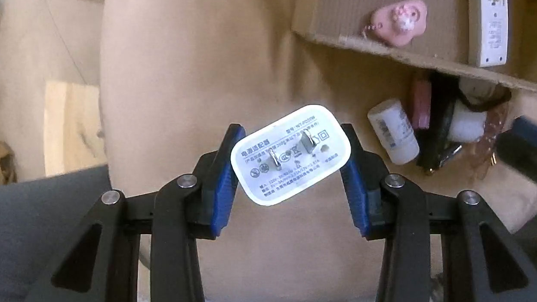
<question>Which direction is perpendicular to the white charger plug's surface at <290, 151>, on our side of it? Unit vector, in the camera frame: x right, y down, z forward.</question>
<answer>(-0.03, -0.12, -0.99)</answer>
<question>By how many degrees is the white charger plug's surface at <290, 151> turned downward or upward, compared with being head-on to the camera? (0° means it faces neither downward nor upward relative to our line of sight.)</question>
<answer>Upward by 7°</answer>
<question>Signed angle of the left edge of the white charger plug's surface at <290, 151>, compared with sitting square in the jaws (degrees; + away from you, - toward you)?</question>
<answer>-2</answer>
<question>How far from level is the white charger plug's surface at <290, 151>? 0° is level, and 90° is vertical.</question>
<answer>15°</answer>
